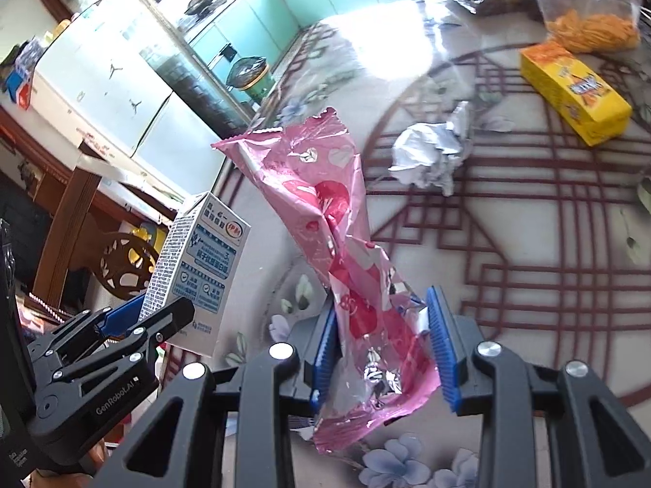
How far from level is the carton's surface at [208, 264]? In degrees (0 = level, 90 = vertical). 87°.
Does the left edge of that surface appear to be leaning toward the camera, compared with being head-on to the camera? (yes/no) Yes.
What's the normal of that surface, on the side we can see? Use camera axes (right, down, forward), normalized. x=0.82, y=0.01, z=-0.58
